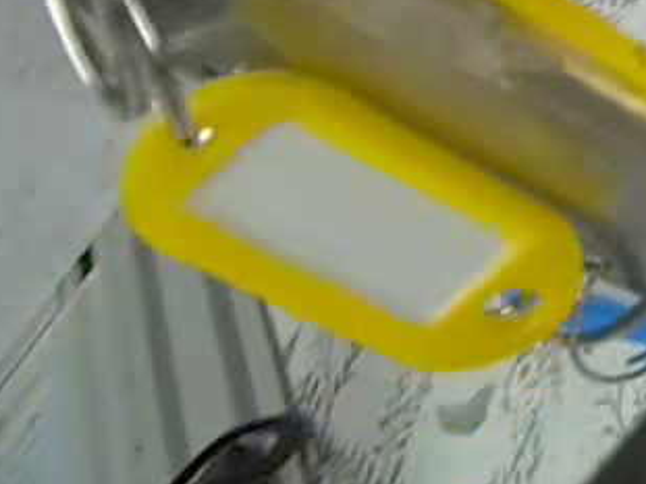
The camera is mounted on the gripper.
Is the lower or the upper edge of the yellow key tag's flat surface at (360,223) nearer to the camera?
The upper edge
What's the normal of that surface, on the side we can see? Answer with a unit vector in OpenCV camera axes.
(-0.35, 0.80, -0.49)
